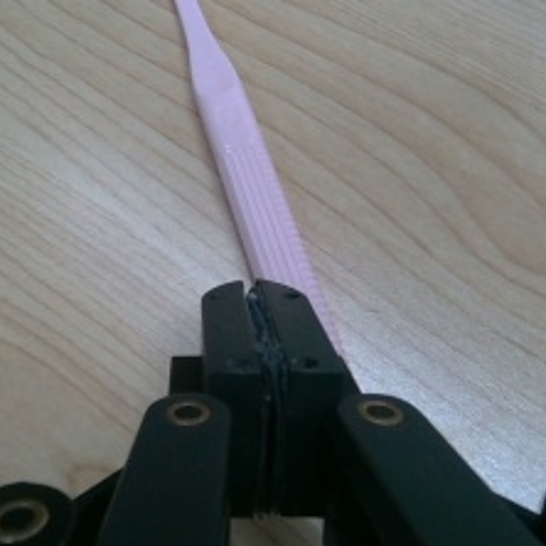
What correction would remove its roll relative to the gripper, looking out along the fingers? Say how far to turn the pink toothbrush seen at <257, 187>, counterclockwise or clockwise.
turn it clockwise by 22 degrees

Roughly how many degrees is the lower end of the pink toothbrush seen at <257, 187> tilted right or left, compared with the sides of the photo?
right by 23 degrees

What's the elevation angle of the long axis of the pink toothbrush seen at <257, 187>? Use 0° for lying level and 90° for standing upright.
1 degree

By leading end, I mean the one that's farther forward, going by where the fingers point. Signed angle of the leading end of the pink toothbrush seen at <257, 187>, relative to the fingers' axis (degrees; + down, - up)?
-47

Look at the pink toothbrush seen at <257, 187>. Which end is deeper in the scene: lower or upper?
upper

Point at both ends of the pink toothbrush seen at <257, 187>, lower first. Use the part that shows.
<328, 357> and <178, 1>

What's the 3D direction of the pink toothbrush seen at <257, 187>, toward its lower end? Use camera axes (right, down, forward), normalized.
[0.34, 0.85, -0.40]

